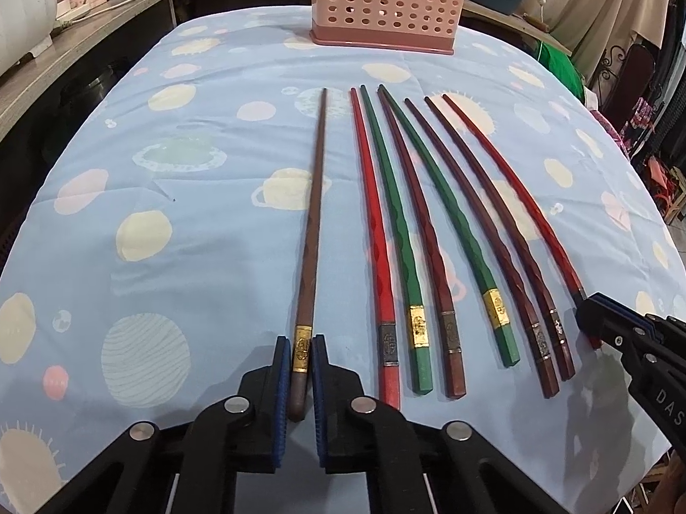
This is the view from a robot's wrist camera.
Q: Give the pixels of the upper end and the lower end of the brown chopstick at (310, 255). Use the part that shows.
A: (323, 88) and (294, 421)
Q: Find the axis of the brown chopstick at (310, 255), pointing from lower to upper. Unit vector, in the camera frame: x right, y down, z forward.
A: [0.02, -0.85, 0.52]
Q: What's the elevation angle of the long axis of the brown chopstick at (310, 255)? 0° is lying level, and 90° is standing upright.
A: 0 degrees
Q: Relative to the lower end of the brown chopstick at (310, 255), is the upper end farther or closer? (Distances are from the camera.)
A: Farther
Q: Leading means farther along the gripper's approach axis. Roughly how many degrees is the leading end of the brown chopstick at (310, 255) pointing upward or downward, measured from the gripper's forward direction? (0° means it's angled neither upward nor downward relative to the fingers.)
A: 45 degrees up
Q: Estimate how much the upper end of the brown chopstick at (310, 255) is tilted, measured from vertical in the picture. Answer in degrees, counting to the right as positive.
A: 5
